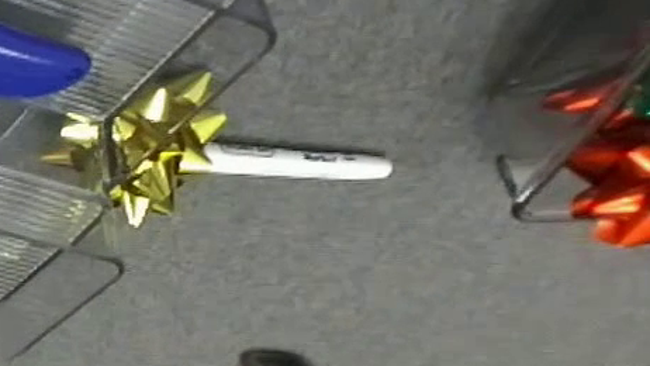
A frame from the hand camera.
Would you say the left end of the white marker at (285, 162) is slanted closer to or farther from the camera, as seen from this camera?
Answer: closer
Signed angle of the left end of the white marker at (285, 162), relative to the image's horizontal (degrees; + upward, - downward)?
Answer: 4
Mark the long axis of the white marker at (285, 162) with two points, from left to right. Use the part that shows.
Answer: (186, 155) and (391, 170)
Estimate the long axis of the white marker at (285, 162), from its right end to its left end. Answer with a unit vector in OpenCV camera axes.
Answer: x=-0.85, y=-0.09, z=-0.51
